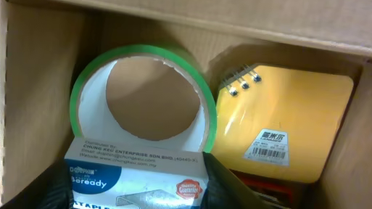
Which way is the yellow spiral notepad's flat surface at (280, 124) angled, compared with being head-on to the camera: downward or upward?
down

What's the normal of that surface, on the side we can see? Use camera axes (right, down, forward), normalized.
[0.01, 0.36, -0.93]

